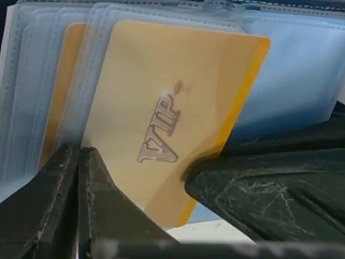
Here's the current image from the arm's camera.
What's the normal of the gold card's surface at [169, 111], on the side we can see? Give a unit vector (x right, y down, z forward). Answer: x=0.42, y=0.57, z=-0.70
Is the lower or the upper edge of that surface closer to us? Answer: upper
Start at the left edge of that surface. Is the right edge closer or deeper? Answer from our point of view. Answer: deeper
